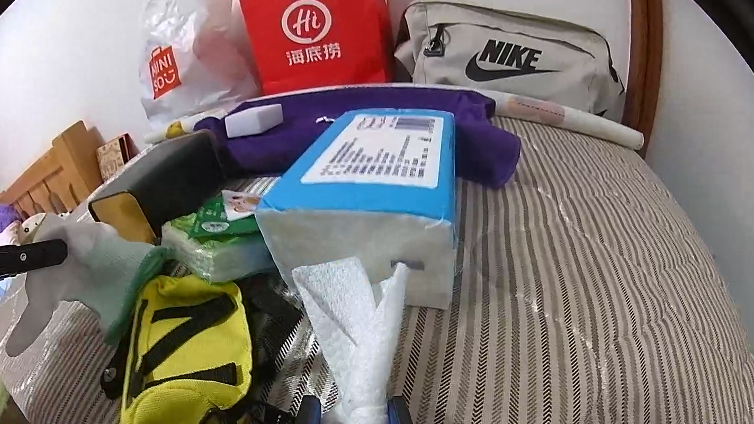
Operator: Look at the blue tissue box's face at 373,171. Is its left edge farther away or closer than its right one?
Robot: farther away
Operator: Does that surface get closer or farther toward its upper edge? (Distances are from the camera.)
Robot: farther
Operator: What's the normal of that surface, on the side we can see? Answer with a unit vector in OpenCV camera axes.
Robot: [-0.07, -0.83, -0.56]
